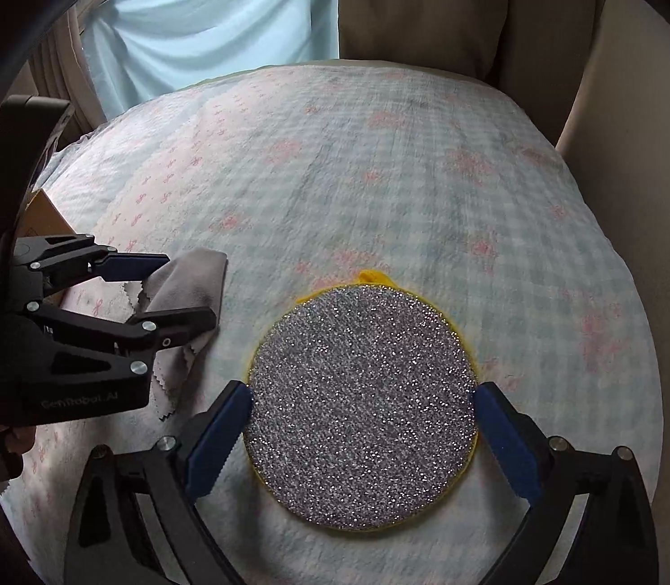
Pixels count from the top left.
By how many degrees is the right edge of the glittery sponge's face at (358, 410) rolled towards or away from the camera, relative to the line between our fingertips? 1 degree towards the camera
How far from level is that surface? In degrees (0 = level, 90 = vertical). 3 degrees
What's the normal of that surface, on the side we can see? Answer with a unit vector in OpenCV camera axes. [-0.10, -0.46, -0.88]
